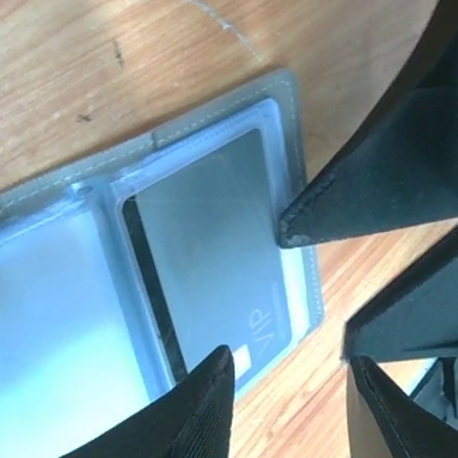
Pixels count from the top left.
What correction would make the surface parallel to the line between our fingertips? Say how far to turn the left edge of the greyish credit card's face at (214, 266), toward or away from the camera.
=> turn it 50 degrees away from the camera
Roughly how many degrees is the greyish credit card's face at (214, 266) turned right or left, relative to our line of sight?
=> 45 degrees right
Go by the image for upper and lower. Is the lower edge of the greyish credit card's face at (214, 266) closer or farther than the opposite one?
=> farther
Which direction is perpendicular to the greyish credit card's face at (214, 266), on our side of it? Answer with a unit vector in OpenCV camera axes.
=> (0.69, 0.23, -0.68)
